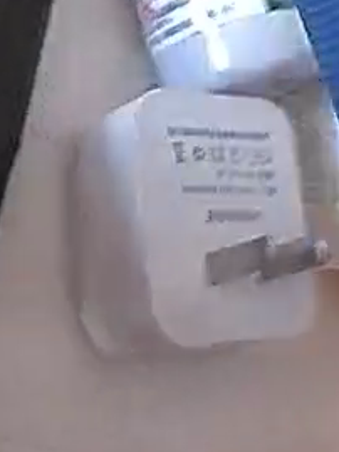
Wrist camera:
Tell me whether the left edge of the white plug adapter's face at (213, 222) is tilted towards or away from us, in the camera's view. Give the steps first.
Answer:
Normal (right, down, forward): x=0.62, y=-0.22, z=-0.76
Result: towards us
